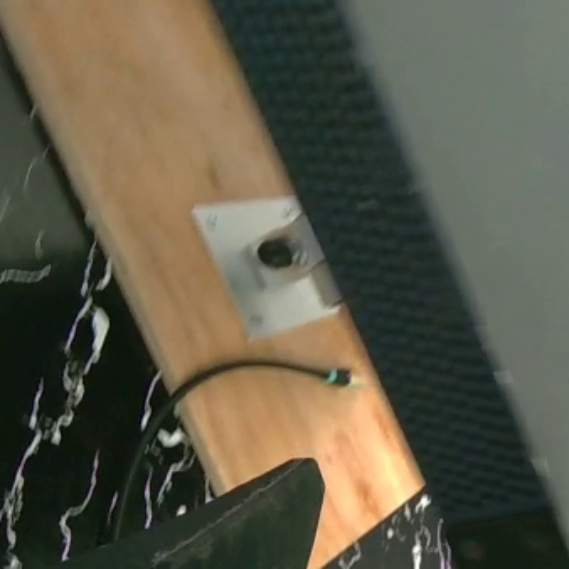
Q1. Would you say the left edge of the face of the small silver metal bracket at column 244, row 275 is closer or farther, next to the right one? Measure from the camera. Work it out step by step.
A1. Normal (right, down, forward): (0.62, -0.34, -0.71)
Result: Closer.

